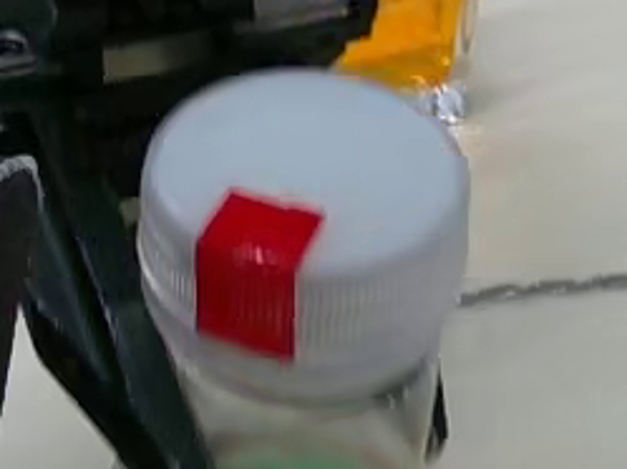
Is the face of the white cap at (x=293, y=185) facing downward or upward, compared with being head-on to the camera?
upward

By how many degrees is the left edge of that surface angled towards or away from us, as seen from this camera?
towards us by 4 degrees

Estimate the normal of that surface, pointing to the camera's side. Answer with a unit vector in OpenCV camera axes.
[0.06, -0.69, -0.72]

